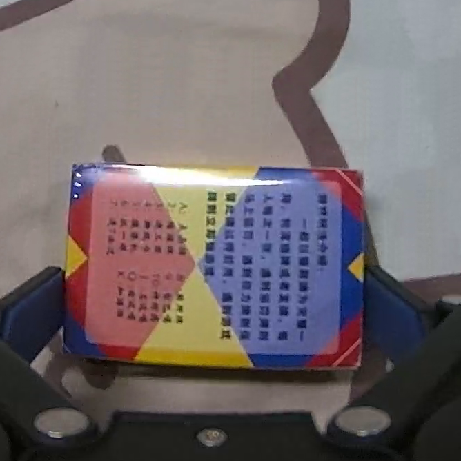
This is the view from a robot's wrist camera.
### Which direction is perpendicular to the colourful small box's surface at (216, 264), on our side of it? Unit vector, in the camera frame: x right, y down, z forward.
[-0.02, -0.08, -1.00]

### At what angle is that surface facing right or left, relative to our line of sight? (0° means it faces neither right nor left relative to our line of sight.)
3° left.

